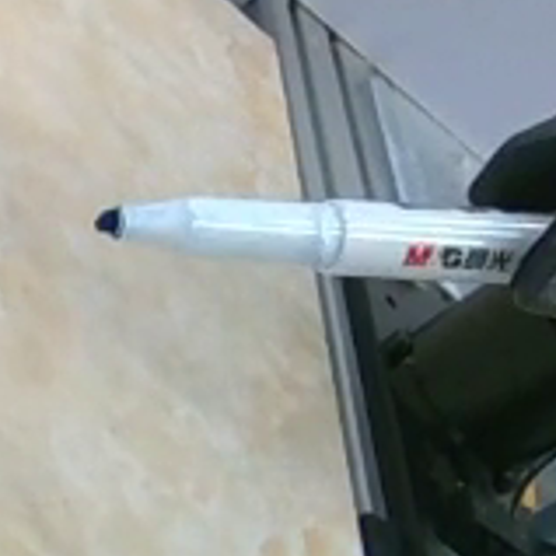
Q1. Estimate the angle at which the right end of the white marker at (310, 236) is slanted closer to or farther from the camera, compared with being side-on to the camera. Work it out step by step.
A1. Ends: right (543, 256); left (96, 217)
Axis, left to right (right, down, forward): [0.93, 0.09, 0.36]
Result: 22° farther

